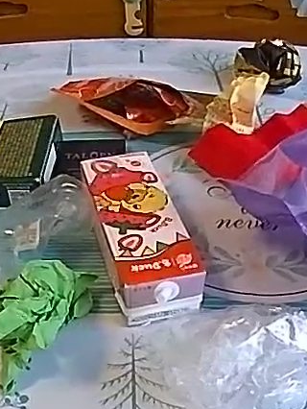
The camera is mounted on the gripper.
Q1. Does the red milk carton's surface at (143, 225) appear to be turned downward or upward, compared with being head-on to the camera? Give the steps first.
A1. Normal (right, down, forward): [0.04, -0.77, -0.63]
Result: Upward.

